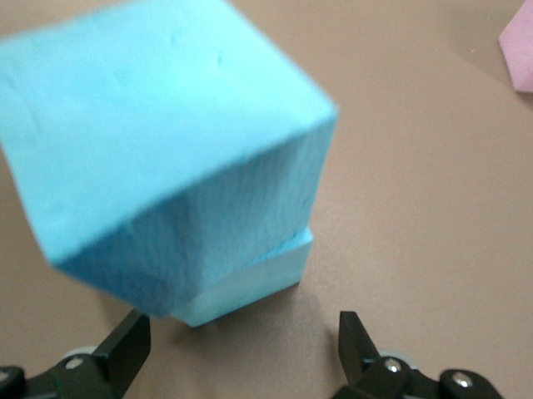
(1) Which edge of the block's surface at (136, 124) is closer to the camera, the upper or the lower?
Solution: The lower edge
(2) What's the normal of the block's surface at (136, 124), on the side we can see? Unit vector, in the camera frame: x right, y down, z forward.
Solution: (0.01, -0.45, -0.89)
